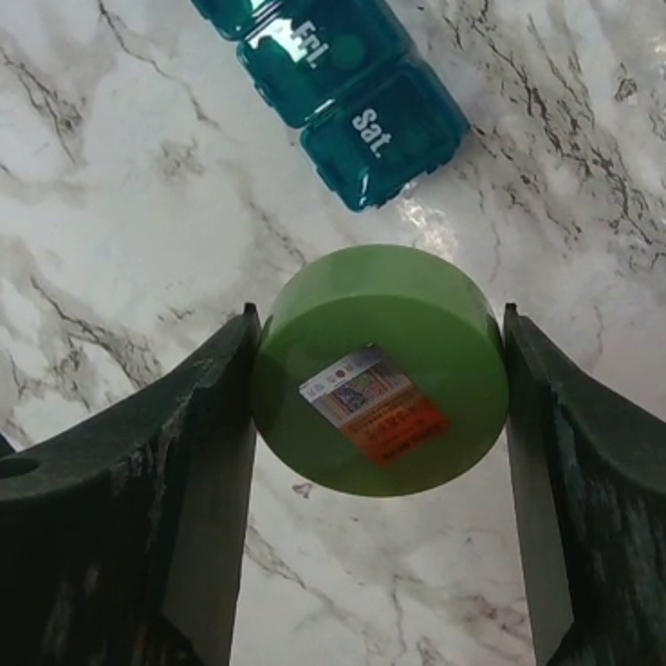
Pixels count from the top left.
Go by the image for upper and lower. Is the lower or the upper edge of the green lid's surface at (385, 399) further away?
The lower edge.
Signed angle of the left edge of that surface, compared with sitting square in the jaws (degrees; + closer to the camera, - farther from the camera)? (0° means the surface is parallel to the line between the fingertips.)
0
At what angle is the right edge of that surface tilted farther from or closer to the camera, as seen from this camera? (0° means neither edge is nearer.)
Closer to the camera by 2°.
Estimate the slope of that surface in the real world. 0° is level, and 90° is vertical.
12°.
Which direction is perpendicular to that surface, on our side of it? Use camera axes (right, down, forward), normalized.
x=-0.09, y=0.51, z=-0.85
